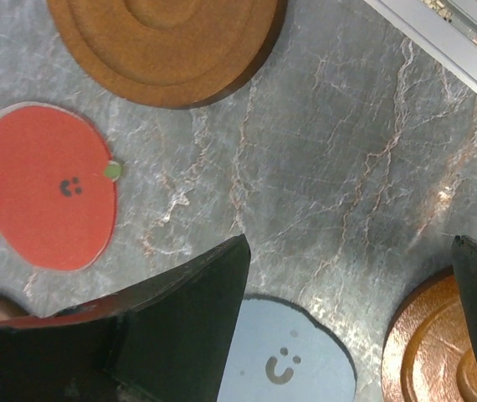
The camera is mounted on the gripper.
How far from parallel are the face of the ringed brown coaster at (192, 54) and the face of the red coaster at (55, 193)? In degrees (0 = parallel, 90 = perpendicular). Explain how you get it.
Normal (right, down, forward): (-0.43, 0.06, -0.90)
Other normal: (-0.42, 0.15, -0.90)
Result: 5 degrees
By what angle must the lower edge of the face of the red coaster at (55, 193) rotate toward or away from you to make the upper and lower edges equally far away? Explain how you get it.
Normal (right, down, forward): (-0.42, 0.15, -0.90)
Result: turn it toward me by 11 degrees
